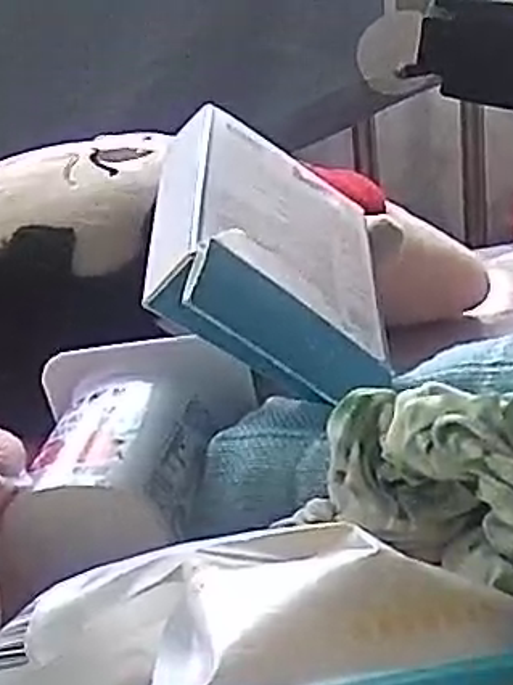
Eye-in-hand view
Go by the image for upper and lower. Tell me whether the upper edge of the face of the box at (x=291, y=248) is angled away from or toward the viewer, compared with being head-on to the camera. Away
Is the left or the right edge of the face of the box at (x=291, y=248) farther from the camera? Right
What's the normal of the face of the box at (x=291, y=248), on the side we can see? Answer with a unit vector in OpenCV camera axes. [0.65, -0.66, -0.39]
